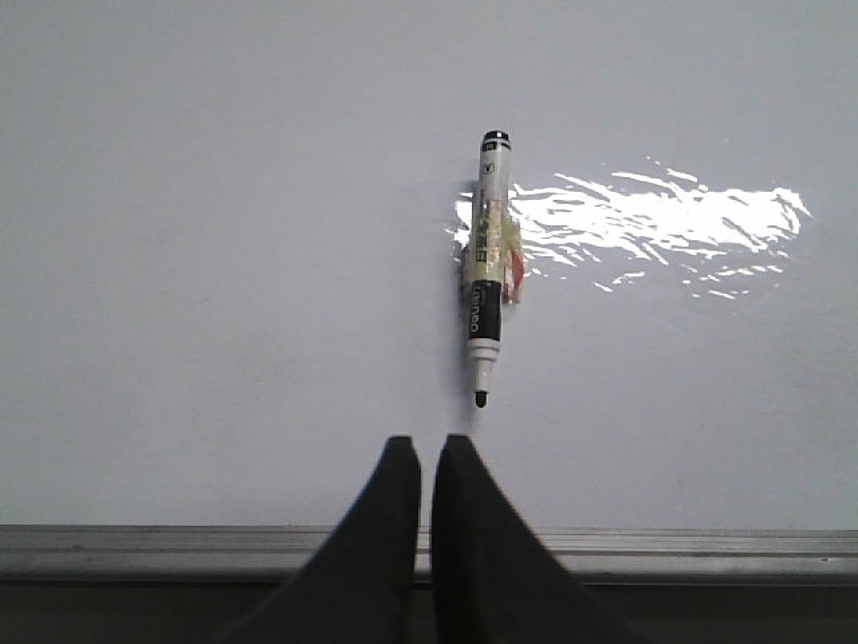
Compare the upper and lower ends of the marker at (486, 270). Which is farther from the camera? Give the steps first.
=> Ends: upper (492, 130); lower (480, 407)
Axis, lower to upper (right, down, forward): (0.07, -0.96, 0.27)
Result: The upper end.
